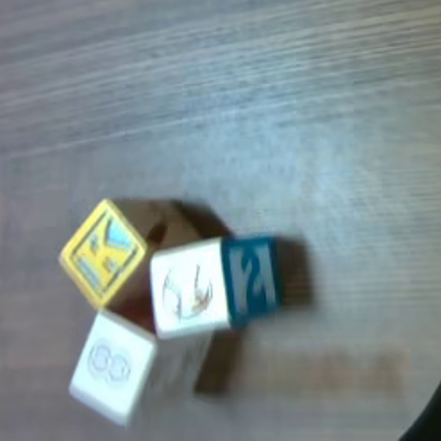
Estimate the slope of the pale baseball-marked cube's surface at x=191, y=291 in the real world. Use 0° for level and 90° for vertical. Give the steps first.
Normal (right, down, forward): (-0.63, 0.06, -0.78)
Up: (-0.64, 0.02, -0.77)
Result: 2°
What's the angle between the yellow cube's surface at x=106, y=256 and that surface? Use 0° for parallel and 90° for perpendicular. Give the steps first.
Normal (right, down, forward): (-0.64, 0.00, -0.76)
Other normal: (-0.63, 0.06, -0.78)
Result: 3°
